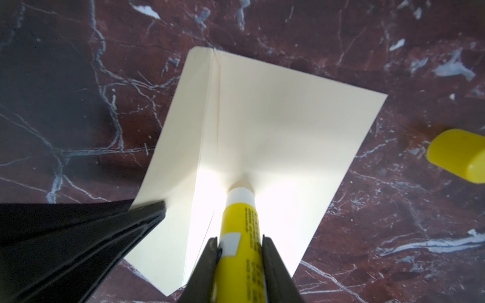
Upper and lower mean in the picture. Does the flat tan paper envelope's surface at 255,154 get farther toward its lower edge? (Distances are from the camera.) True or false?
True.
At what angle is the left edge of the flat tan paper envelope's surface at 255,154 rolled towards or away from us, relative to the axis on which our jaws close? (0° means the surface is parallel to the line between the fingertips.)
0°.
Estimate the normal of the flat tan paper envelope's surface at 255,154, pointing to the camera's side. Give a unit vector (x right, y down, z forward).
x=0.02, y=0.41, z=-0.91
